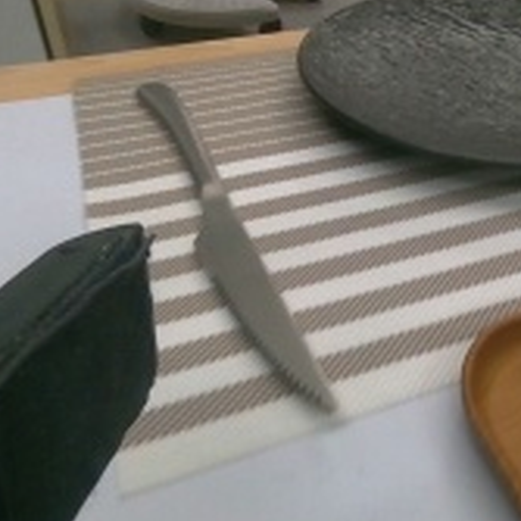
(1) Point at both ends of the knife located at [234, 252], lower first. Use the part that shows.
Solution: [311, 423] and [157, 79]
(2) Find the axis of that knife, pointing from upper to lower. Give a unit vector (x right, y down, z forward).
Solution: [0.30, 0.61, -0.73]
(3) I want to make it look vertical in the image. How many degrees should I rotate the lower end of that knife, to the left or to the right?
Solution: Turn it 24 degrees left
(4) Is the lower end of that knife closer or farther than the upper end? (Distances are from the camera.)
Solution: Closer
